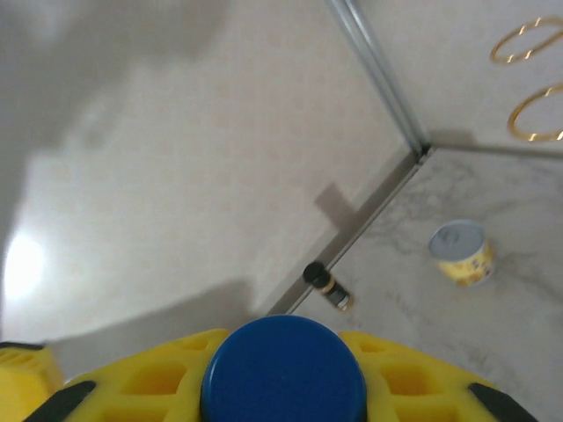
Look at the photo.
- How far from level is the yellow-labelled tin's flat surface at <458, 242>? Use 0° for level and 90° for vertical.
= 0 degrees.
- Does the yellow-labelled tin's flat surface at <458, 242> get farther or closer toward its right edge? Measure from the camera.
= Closer.
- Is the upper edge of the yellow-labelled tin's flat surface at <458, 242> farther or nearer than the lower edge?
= Farther.
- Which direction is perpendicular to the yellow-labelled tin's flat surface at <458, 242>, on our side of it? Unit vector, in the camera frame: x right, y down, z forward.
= (-0.59, -0.66, -0.47)
